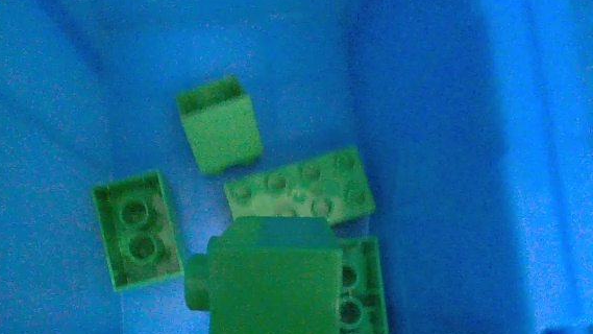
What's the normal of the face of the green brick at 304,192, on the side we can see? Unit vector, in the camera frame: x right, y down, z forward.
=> [0.06, -0.27, -0.96]
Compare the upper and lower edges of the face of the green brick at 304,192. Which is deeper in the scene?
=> The upper edge.
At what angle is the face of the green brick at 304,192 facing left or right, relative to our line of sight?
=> 5 degrees right.
